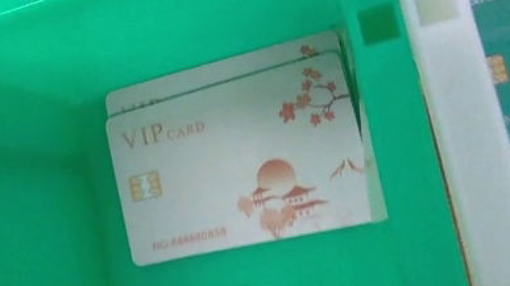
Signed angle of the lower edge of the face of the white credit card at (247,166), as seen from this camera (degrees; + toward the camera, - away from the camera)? 2
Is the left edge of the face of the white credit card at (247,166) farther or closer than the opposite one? Farther.
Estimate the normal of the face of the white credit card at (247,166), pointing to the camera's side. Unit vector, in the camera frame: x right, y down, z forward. (-0.22, -0.09, -0.97)
